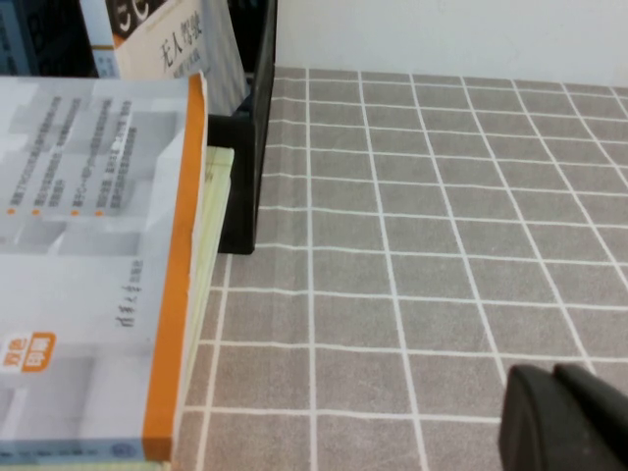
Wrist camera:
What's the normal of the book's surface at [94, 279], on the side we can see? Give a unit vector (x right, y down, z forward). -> (0.09, -0.73, -0.67)
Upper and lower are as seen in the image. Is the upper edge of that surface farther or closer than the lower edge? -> Farther.
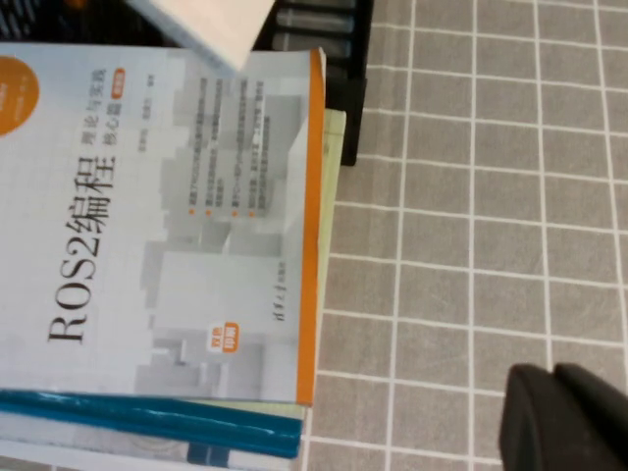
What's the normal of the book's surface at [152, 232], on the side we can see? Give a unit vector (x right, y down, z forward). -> (0.01, -0.32, -0.95)
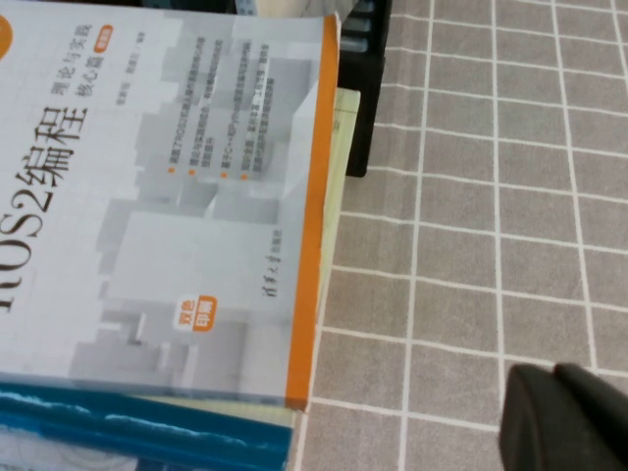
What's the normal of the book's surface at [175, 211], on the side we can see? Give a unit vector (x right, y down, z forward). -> (0.04, -0.51, -0.86)
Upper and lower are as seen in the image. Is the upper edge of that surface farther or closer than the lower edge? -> Farther.
